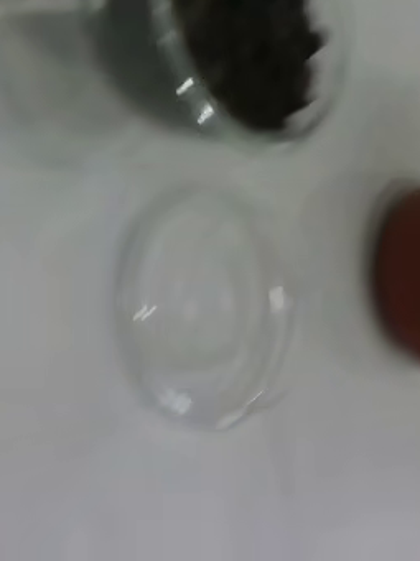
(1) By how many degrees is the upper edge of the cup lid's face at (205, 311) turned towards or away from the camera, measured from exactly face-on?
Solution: Towards by 5 degrees.
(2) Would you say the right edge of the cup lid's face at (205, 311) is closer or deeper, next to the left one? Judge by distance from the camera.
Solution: Deeper.
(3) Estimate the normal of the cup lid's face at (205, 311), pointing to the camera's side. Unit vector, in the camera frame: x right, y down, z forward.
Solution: [0.75, 0.04, -0.66]
